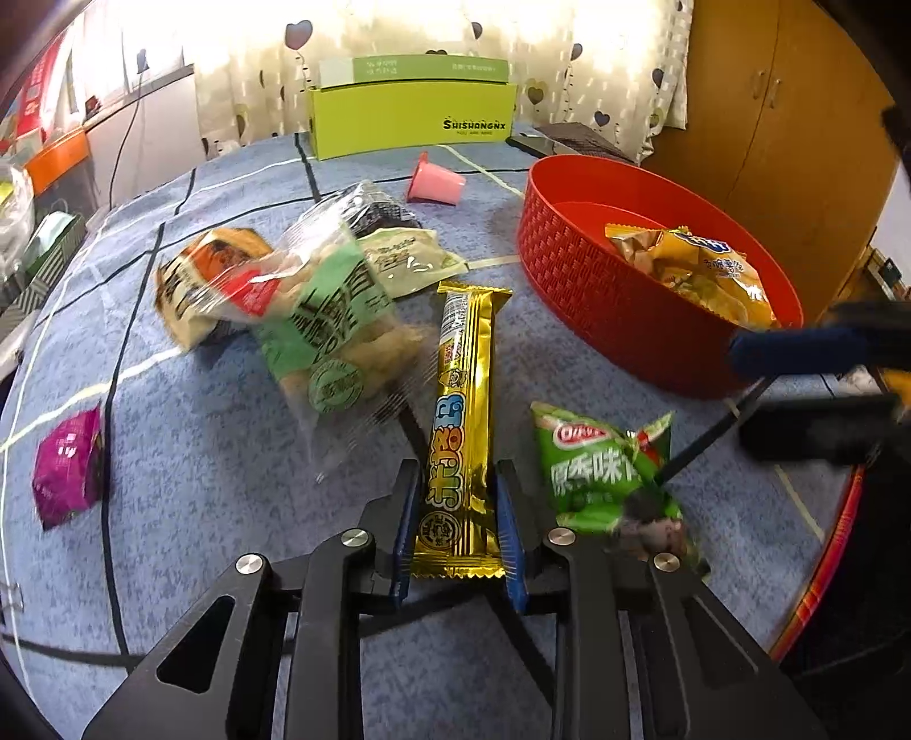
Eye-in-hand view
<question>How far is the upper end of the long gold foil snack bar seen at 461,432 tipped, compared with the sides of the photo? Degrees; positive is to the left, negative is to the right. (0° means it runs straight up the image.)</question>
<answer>-3</answer>
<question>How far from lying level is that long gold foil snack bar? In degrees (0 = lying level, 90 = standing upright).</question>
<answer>7 degrees.</answer>
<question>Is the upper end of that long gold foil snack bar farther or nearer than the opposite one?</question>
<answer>Farther.</answer>
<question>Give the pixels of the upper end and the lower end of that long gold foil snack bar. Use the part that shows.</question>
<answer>469,283 and 452,579</answer>
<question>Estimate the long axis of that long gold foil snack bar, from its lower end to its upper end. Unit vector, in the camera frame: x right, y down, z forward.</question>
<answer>(0.06, -0.85, 0.52)</answer>
